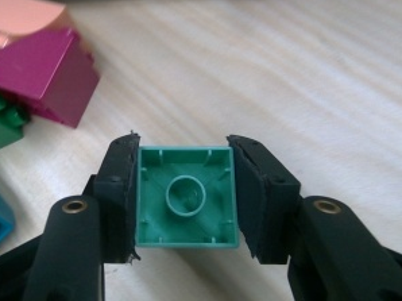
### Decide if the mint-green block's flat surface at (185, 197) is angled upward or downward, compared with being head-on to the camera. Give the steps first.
Normal (right, down, forward): [0.10, -0.35, -0.93]
Result: Upward

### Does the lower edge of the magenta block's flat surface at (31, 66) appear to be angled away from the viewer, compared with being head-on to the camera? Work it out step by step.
Normal (right, down, forward): [-0.02, -0.29, -0.96]
Result: No

